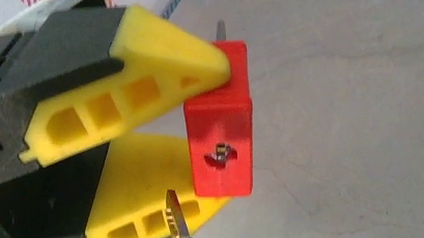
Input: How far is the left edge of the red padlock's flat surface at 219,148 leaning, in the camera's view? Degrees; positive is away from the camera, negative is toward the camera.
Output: -3
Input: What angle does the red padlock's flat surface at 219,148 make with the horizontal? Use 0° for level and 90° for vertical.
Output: 79 deg
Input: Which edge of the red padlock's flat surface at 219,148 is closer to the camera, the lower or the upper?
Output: upper
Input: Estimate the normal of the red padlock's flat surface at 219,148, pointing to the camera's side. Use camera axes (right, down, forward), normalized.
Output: (0.03, 0.54, -0.84)
